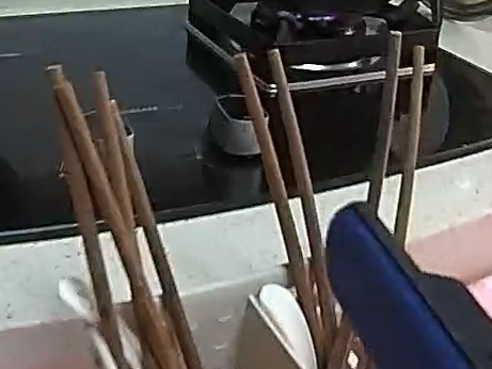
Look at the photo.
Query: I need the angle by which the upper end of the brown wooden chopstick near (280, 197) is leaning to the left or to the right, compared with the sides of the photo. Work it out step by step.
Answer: Ends: upper (238, 53); lower (315, 342)
Result: left by 15 degrees
